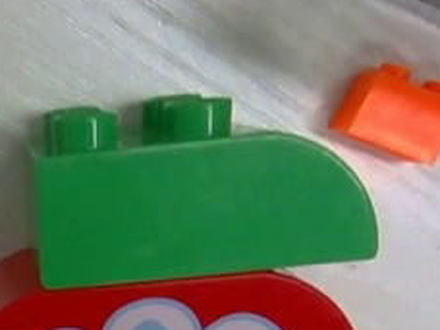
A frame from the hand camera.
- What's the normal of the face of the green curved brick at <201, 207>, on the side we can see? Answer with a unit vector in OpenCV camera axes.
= (0.28, 0.10, -0.95)
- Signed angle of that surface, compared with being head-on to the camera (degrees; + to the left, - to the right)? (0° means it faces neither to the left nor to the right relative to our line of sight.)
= -16
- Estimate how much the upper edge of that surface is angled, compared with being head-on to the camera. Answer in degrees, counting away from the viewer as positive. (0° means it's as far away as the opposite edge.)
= -9
